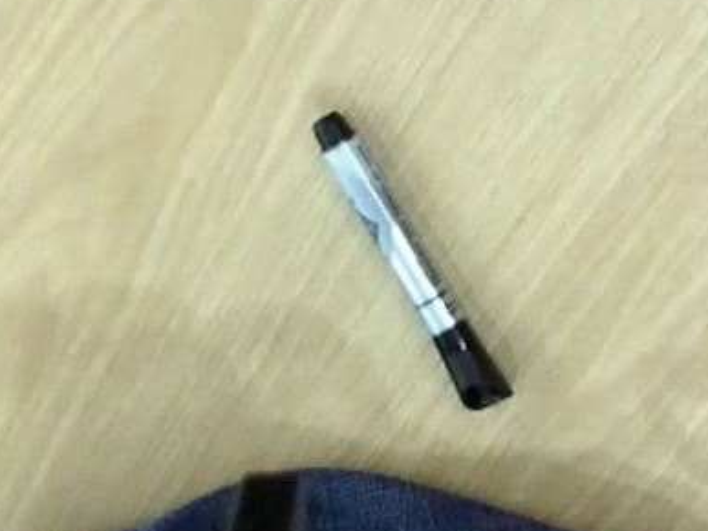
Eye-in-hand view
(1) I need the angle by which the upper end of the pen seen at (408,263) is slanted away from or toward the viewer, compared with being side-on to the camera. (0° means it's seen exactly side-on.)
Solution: 5 degrees toward
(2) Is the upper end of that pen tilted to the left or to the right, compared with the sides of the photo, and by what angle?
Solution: 31 degrees left
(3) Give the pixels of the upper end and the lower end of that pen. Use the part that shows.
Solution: (320,118) and (493,405)
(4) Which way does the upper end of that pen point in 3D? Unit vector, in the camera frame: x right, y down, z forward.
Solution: x=-0.52, y=-0.85, z=-0.07
